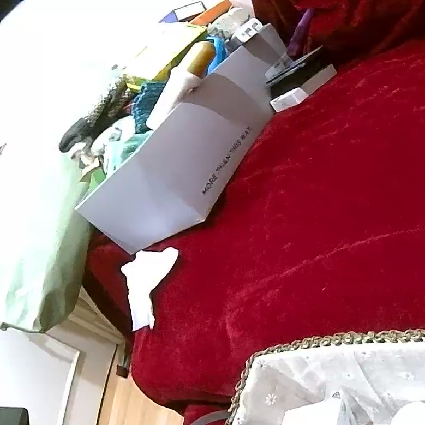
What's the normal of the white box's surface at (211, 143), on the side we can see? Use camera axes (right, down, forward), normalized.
(0.60, -0.19, -0.78)
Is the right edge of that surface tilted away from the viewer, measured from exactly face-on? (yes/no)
Yes
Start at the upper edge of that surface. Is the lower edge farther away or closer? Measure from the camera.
Closer
